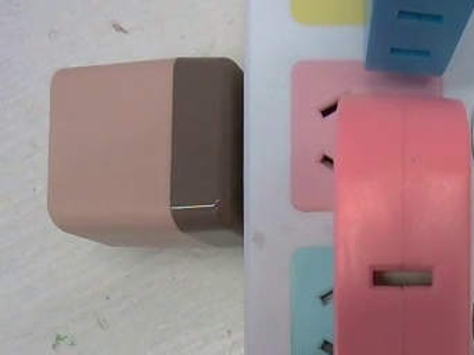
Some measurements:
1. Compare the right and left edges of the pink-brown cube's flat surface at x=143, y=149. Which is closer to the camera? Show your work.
Normal (right, down, forward): x=-0.42, y=-0.26, z=-0.87
Result: right
